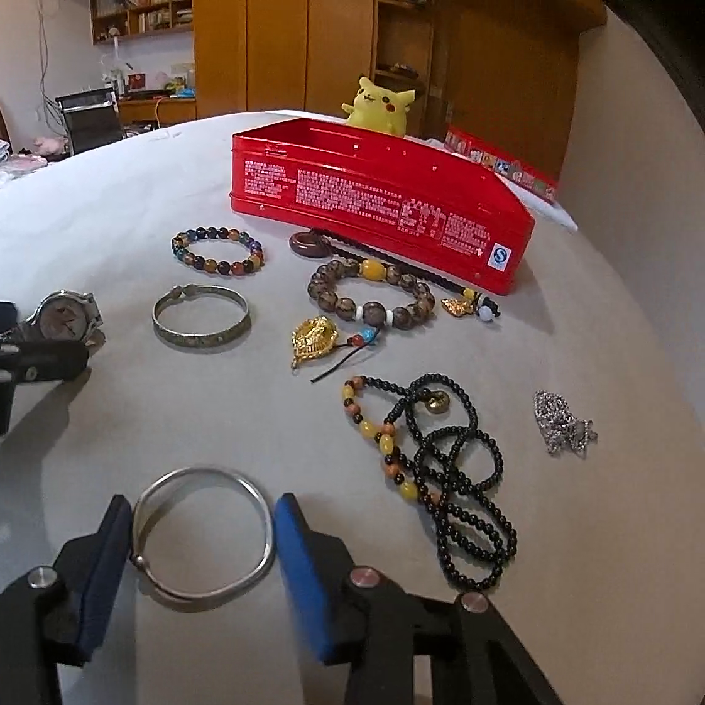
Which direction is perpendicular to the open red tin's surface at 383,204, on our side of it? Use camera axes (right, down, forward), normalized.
x=-0.20, y=0.56, z=-0.80

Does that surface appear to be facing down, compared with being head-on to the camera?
yes

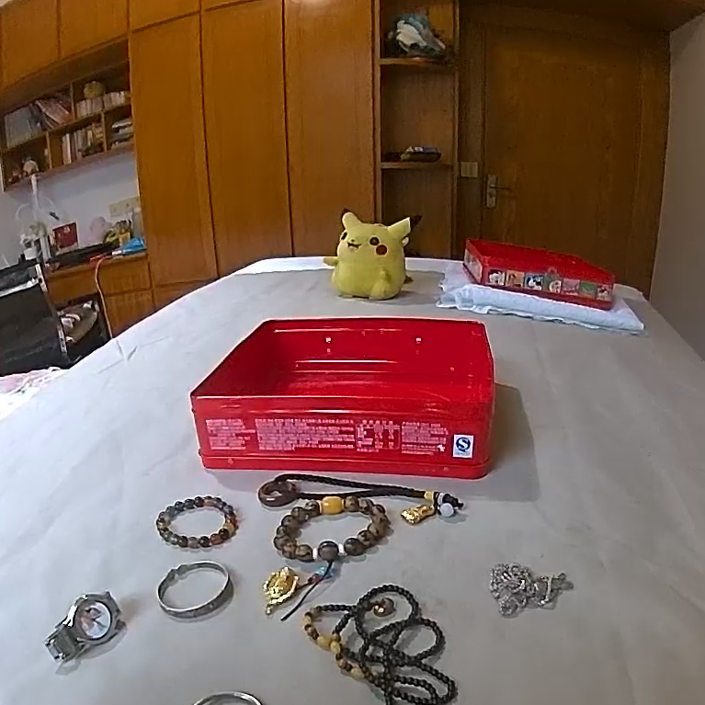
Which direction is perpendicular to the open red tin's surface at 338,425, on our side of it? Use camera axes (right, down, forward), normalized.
x=-0.16, y=0.28, z=-0.94

